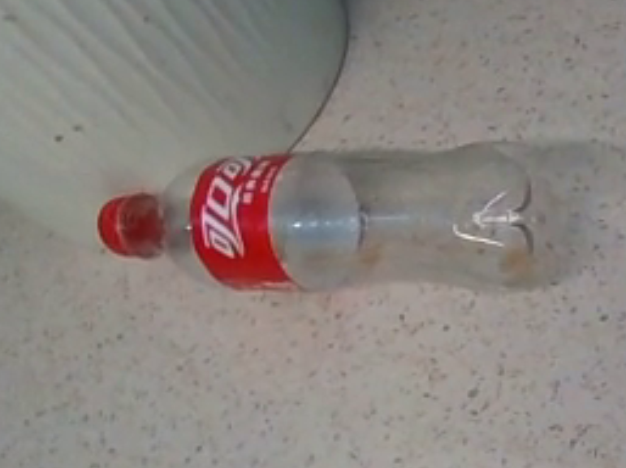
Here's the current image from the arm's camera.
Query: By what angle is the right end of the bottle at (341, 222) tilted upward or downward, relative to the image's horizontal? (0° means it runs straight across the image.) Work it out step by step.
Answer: Ends: right (556, 216); left (99, 229)
Result: Upward by 2°
